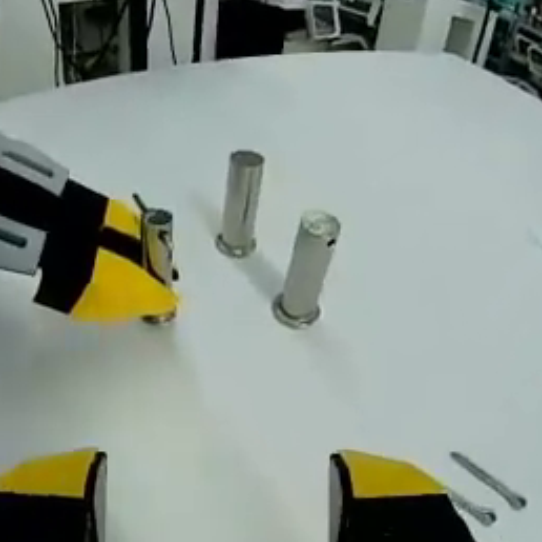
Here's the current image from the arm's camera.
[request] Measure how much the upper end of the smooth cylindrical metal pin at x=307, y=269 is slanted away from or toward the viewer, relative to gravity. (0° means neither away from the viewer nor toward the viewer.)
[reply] 0 degrees
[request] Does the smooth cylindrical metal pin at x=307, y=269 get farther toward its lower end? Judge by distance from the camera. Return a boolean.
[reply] true
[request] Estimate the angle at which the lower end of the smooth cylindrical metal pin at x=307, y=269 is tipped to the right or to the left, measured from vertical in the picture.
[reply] 16 degrees to the left
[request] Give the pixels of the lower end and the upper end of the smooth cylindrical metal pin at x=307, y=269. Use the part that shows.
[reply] x=291, y=326 and x=323, y=212
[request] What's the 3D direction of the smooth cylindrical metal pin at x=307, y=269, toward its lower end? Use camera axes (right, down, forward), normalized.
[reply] x=-0.15, y=0.71, z=0.68
